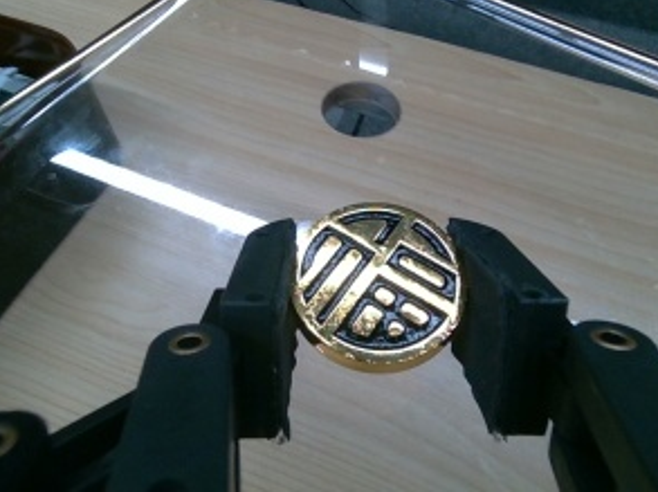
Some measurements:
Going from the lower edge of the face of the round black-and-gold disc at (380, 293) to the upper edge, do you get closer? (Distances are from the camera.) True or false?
False

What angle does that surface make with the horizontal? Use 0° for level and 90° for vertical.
6°

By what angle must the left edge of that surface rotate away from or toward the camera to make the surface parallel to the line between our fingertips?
Turn it 4° toward the camera

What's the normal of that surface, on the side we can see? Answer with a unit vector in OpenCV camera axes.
(-0.07, -0.55, -0.83)

